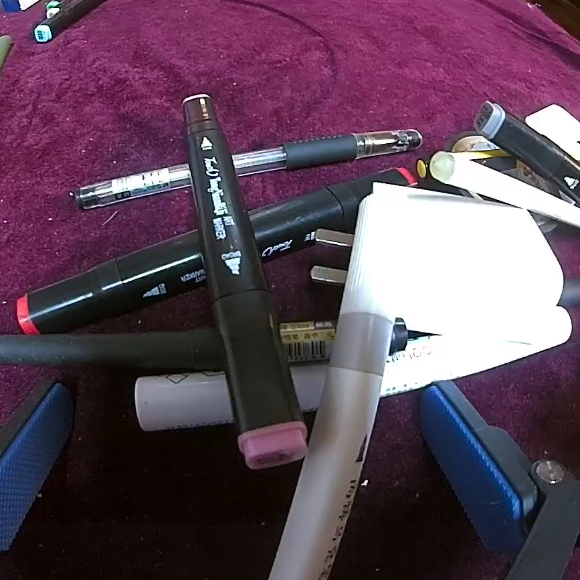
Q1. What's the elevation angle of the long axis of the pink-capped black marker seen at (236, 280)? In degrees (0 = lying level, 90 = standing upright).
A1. 6 degrees.

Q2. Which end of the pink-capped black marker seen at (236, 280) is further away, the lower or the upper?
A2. The upper end.

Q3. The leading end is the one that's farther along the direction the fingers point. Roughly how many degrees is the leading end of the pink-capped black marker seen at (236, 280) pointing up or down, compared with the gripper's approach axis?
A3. 34 degrees up.

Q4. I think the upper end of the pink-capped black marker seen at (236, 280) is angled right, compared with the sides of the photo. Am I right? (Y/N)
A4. N

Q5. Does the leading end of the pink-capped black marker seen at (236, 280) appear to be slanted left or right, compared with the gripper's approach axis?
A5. Left.

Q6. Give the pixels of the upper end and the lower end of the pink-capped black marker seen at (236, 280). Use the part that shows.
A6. (199, 94) and (276, 466)

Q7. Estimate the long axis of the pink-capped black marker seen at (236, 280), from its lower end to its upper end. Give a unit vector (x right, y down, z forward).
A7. (-0.24, -0.79, 0.56)

